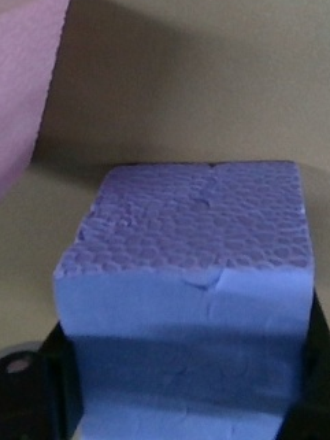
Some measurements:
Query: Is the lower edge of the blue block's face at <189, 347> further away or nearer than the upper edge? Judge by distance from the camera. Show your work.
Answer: Normal (right, down, forward): x=-0.13, y=0.50, z=-0.85
Result: further away
